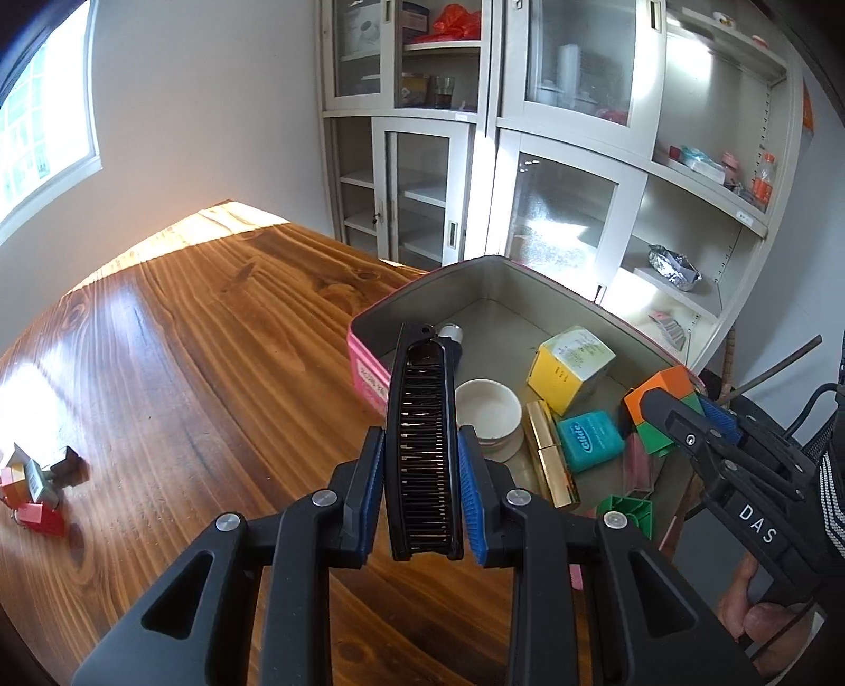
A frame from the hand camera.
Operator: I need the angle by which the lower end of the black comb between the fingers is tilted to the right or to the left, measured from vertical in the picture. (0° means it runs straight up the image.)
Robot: 1° left
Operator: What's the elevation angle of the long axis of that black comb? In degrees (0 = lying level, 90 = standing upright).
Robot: 5°
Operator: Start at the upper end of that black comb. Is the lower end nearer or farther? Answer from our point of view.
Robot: Nearer
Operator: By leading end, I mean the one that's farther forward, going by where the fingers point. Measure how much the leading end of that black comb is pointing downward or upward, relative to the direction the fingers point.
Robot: 35° up
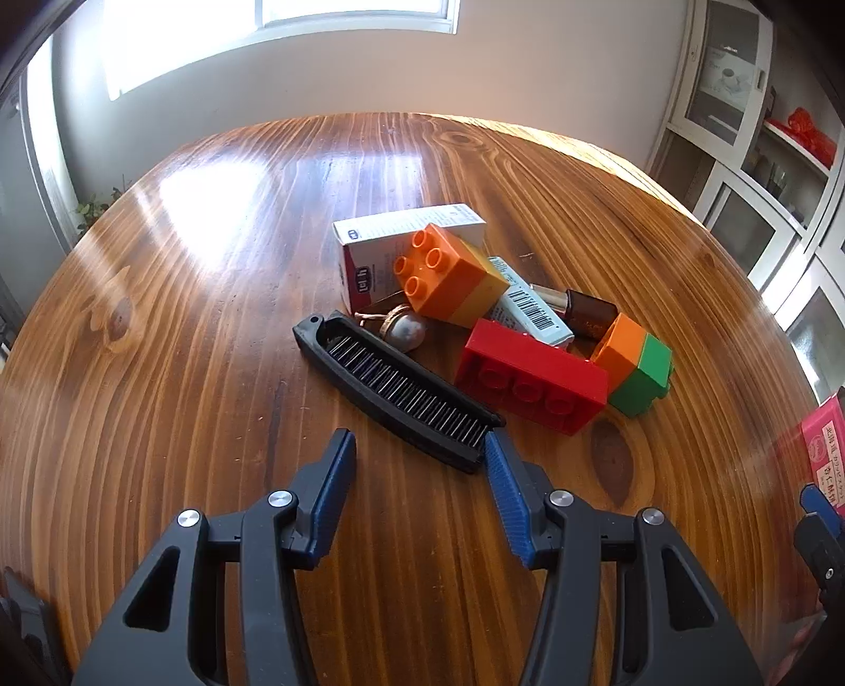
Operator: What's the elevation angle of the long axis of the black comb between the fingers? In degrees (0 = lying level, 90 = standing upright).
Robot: 3°
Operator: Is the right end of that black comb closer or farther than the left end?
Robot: Closer
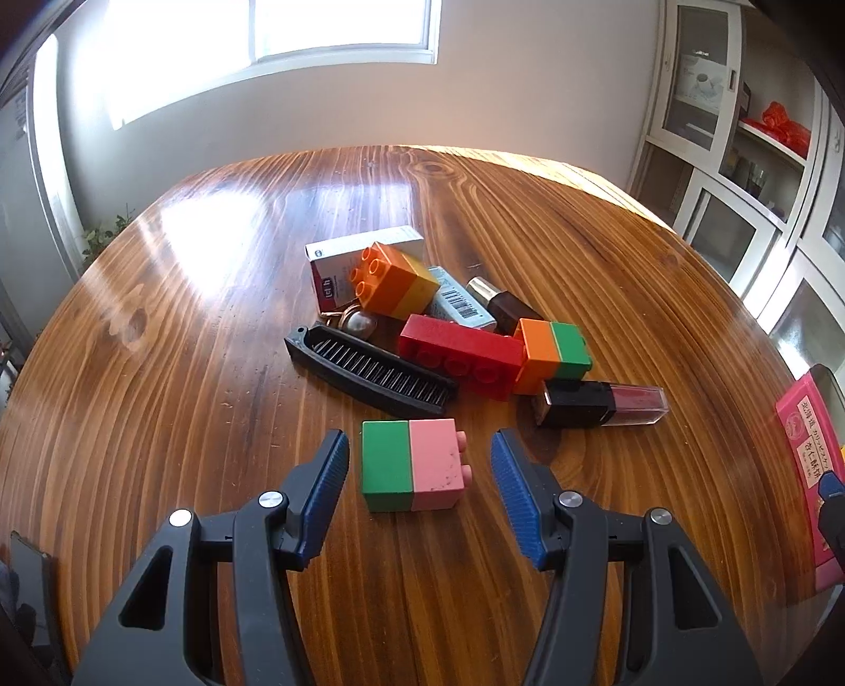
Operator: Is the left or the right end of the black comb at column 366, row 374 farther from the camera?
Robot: Left
